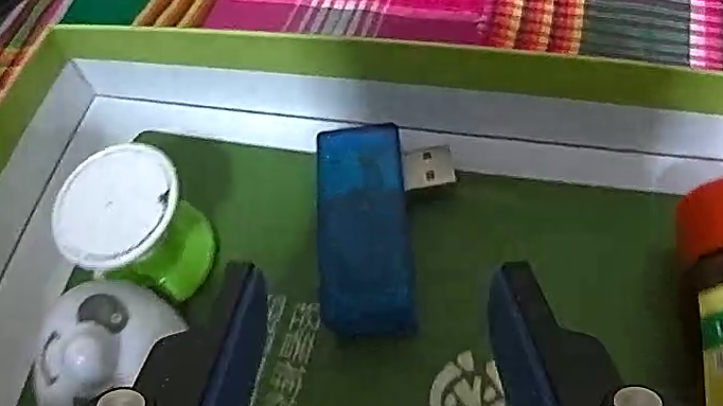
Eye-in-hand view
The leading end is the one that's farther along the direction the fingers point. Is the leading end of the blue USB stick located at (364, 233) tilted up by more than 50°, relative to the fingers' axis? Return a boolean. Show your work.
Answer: Ends: upper (359, 127); lower (369, 339)
Axis, lower to upper (right, down, forward): x=-0.04, y=-0.88, z=0.47
Fingers: x=0.01, y=-0.38, z=0.92
Result: false
